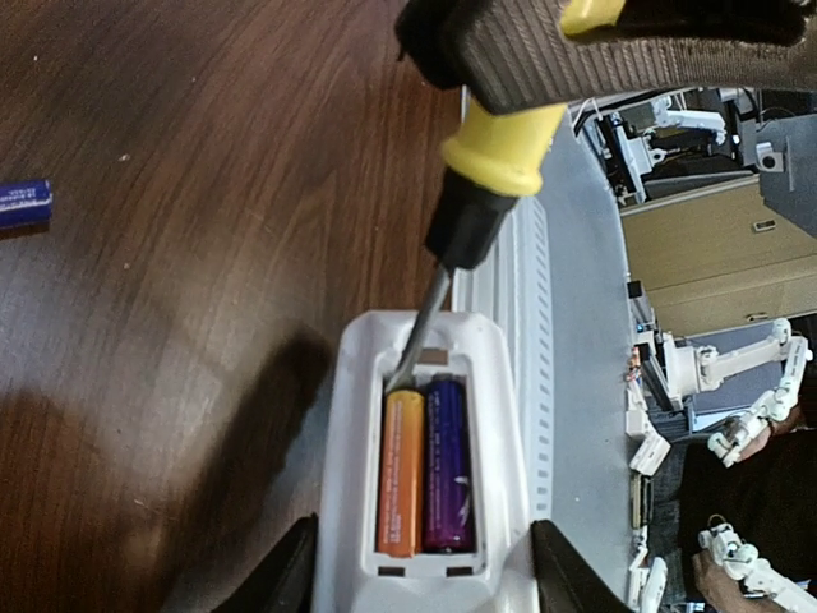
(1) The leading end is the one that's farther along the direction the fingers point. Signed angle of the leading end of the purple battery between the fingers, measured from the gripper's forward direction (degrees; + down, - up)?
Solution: -23
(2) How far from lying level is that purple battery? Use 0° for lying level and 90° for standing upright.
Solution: 15°
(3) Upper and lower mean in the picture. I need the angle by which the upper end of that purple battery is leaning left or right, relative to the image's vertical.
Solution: 2° left
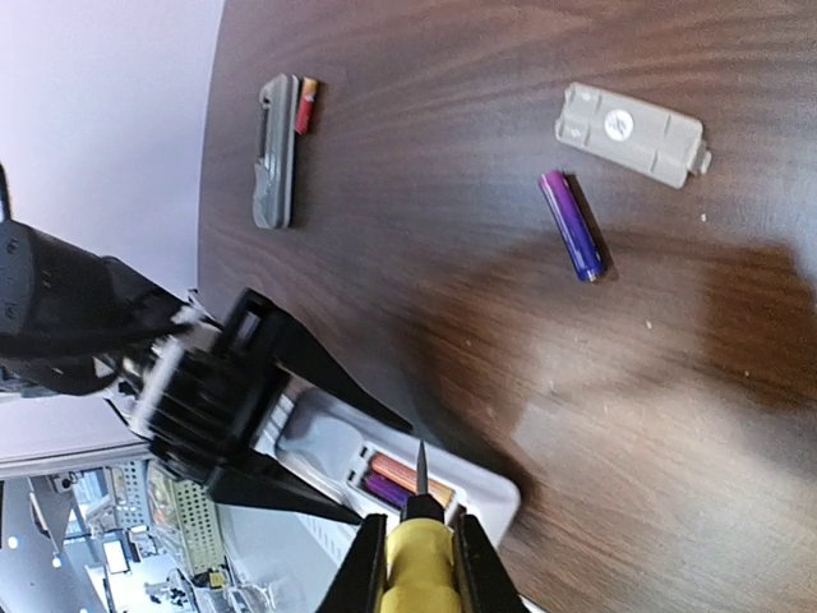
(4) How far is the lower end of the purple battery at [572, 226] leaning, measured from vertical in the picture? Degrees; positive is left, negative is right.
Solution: -23
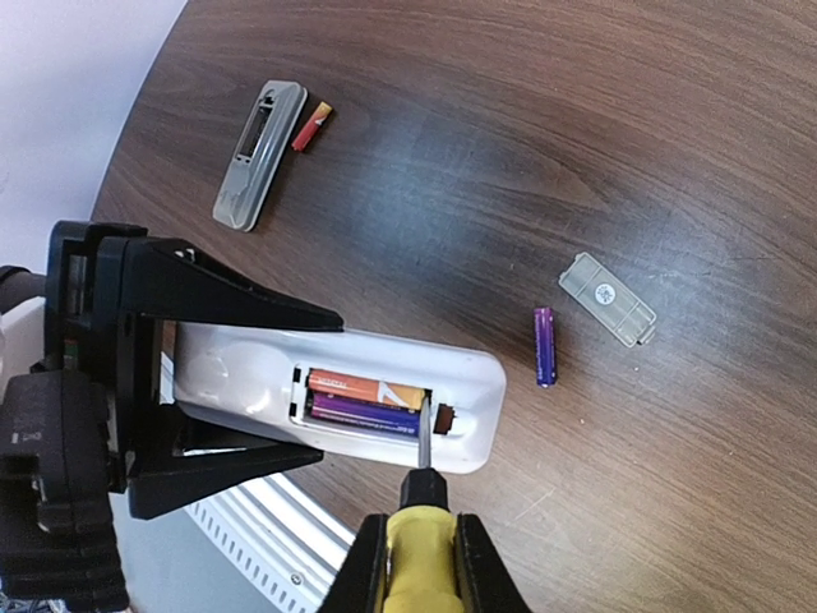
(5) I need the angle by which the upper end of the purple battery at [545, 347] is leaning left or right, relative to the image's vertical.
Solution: 3° left
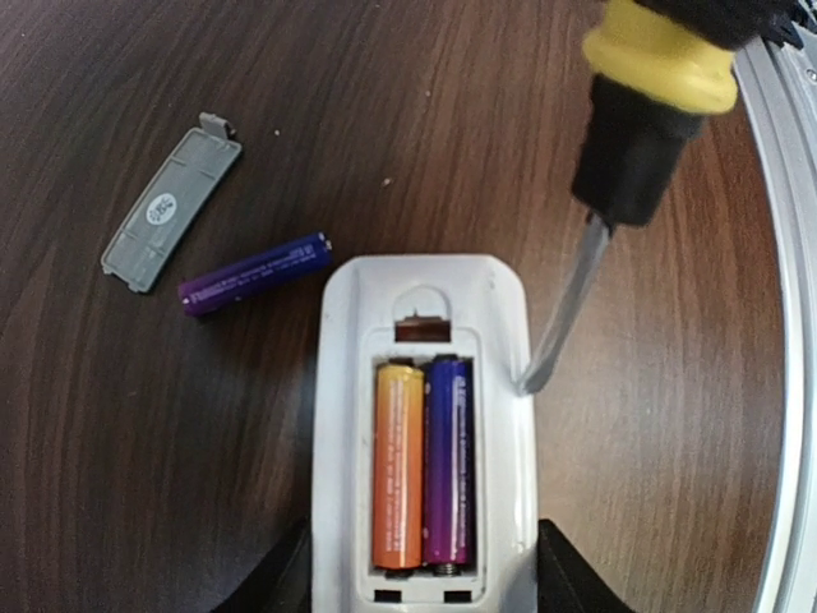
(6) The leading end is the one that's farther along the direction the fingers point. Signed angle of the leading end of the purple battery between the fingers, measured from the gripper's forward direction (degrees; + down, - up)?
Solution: -44
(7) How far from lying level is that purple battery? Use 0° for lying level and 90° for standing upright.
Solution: 7°
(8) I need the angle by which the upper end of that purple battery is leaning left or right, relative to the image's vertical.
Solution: 0°
